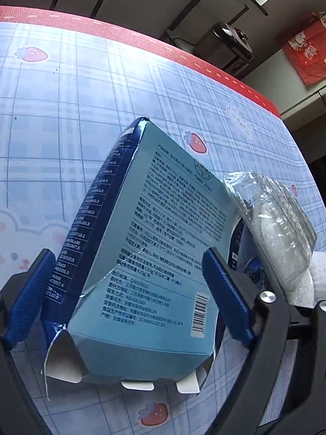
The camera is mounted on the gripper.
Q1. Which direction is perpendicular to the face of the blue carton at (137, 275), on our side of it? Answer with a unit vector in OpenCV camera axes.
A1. x=0.68, y=-0.19, z=-0.71

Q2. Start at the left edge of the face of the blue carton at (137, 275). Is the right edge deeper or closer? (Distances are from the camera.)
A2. Deeper

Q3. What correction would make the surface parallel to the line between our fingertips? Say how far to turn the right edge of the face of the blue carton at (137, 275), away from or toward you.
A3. Turn it toward me by 34°

